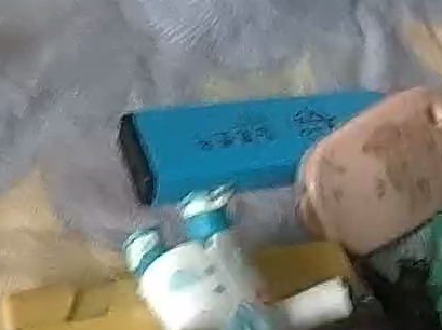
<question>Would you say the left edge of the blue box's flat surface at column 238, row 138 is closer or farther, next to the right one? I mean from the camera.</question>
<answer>Closer.</answer>
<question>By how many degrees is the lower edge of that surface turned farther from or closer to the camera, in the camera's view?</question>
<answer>Closer by 41°.</answer>
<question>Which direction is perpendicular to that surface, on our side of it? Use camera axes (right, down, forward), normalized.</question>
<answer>x=0.23, y=-0.61, z=-0.76</answer>
